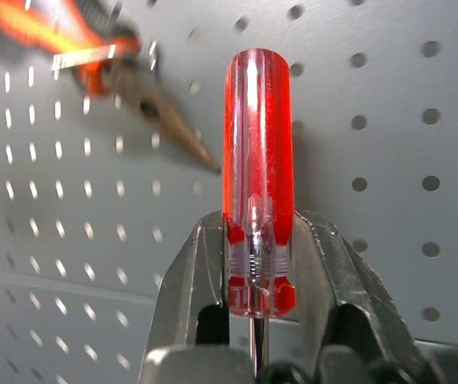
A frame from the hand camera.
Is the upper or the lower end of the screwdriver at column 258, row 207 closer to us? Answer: Lower.
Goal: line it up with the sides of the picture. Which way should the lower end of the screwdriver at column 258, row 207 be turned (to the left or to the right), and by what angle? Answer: 0°.
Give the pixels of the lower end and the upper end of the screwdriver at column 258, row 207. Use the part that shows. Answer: column 258, row 371 and column 257, row 49
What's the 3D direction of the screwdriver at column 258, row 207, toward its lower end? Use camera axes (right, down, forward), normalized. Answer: x=-0.01, y=0.98, z=-0.19
